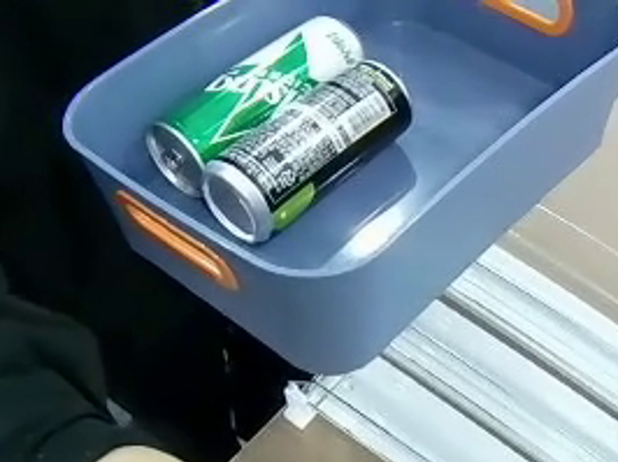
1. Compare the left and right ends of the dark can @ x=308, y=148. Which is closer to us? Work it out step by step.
Ends: right x=403, y=84; left x=215, y=217
Axis, left to right (right, down, forward): (0.71, -0.57, 0.41)
Result: left
